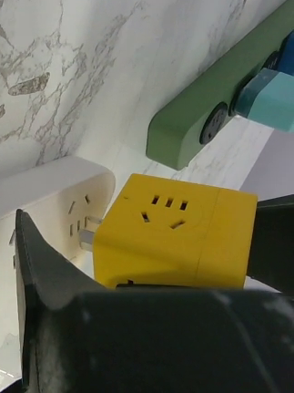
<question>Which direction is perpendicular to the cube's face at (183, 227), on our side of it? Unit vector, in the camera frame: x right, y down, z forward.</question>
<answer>[0.05, -0.81, -0.59]</answer>
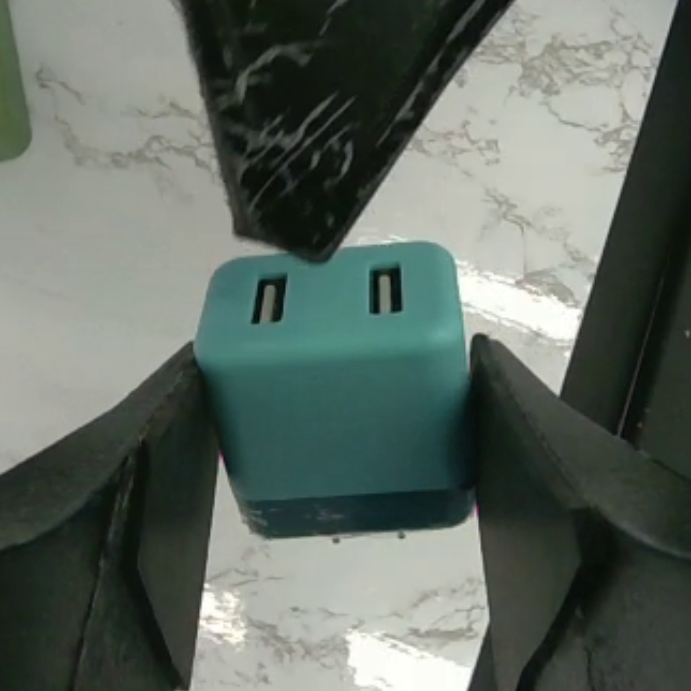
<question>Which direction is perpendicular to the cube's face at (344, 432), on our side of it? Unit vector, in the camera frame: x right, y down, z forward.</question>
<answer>[-0.04, 0.54, -0.84]</answer>
